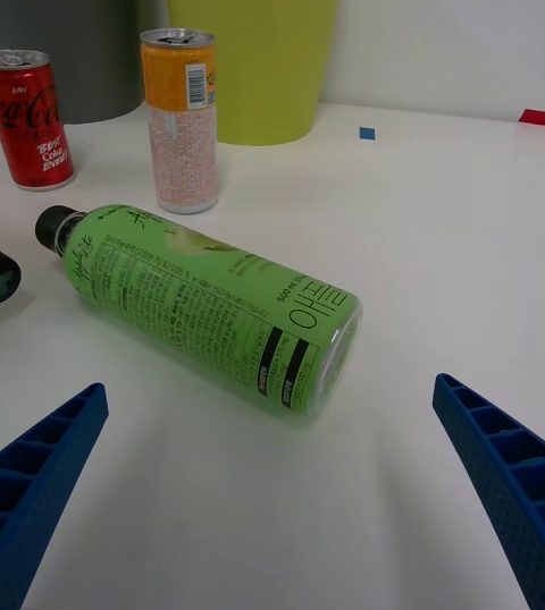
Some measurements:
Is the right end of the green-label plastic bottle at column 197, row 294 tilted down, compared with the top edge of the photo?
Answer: Yes.
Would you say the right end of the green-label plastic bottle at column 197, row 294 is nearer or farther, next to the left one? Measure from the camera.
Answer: Nearer.
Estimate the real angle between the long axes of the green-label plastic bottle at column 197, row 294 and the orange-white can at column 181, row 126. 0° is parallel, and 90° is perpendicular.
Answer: 90 degrees.
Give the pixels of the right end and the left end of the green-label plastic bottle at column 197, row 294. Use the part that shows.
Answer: column 342, row 365 and column 40, row 218
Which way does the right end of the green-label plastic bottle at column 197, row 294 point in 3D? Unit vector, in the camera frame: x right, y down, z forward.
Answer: x=0.86, y=0.40, z=-0.32
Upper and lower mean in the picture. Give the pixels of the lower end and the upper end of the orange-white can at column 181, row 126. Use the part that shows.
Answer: column 185, row 213 and column 176, row 28
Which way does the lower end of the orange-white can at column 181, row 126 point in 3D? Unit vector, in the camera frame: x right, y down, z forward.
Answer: x=-0.07, y=0.71, z=0.70
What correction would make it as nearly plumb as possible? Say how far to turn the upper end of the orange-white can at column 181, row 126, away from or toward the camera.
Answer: Turn it 1 degree away from the camera.
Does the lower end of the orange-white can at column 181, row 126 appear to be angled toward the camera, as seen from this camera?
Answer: No.
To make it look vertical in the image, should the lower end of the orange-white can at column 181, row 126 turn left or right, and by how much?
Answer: Turn it 3 degrees left.
